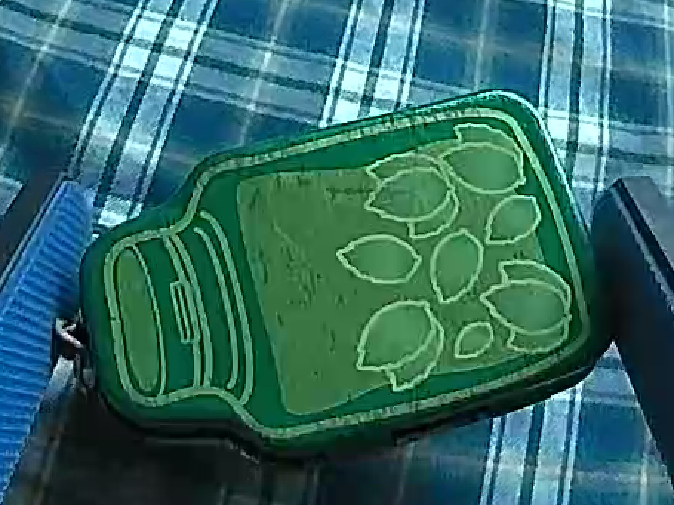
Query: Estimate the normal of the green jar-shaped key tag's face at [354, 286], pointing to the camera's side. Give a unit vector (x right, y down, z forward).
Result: [0.03, -0.30, -0.95]
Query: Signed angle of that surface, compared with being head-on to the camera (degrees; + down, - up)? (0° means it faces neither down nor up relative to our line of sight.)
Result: -15
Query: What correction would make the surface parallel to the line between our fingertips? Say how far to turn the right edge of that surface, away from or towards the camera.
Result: turn it 1 deg towards the camera
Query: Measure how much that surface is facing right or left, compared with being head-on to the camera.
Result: 3 deg right
